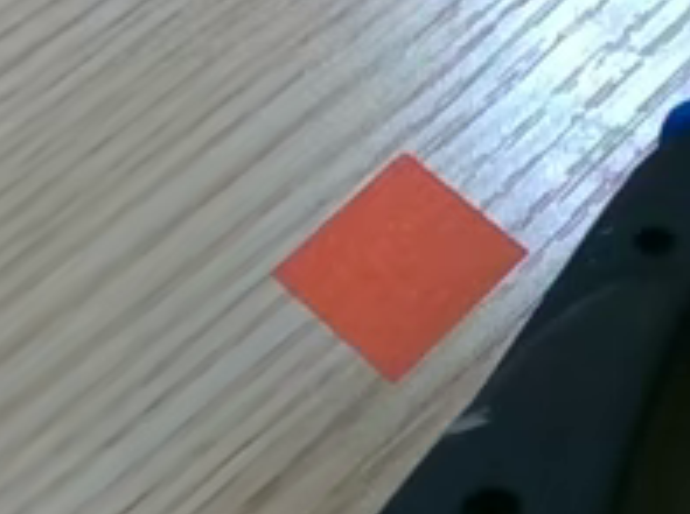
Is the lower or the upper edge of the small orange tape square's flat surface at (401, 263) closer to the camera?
the lower edge
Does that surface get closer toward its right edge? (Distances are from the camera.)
yes
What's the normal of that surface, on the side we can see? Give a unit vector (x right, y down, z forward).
x=-0.27, y=-0.35, z=-0.90
